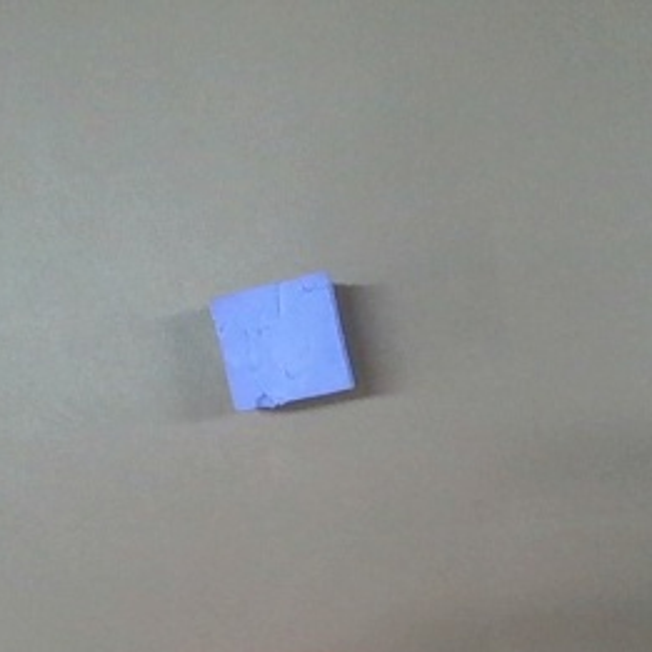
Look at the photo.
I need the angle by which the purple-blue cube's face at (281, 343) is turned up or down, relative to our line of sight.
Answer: 3 deg up
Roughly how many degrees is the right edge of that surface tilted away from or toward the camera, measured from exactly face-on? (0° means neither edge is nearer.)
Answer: 6 deg toward
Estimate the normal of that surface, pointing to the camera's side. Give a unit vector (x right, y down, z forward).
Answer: (-0.06, -0.06, -1.00)
